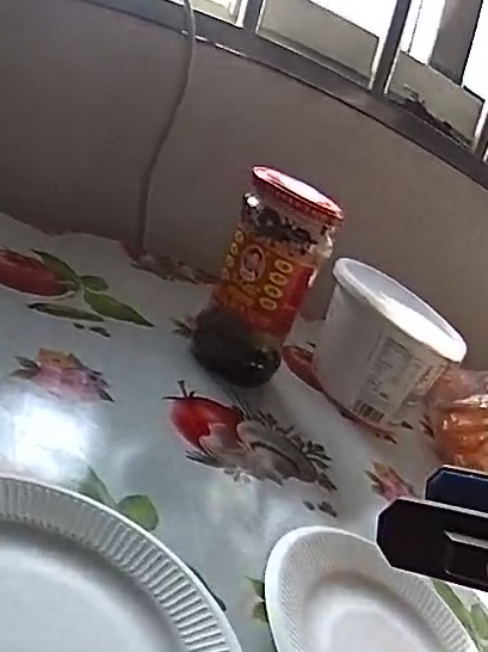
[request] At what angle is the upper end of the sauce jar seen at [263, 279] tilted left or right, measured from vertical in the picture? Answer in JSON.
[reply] {"direction": "right", "degrees": 21}
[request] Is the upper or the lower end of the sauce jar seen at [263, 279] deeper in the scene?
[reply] Lower.
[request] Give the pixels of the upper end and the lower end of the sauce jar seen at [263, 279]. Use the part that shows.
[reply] [299, 180] and [222, 378]
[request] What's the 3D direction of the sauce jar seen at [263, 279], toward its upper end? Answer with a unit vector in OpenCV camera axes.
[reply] [0.41, -0.86, -0.32]
